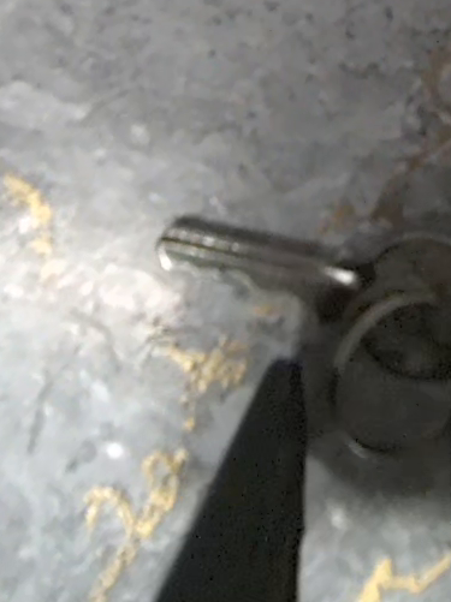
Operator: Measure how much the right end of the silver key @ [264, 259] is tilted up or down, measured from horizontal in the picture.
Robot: 15° down
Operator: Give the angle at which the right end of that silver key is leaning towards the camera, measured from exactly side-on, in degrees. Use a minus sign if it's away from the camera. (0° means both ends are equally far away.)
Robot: 4
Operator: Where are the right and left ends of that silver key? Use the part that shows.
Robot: [365, 285] and [161, 232]
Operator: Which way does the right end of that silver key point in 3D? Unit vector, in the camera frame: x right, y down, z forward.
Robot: [0.96, 0.25, -0.10]
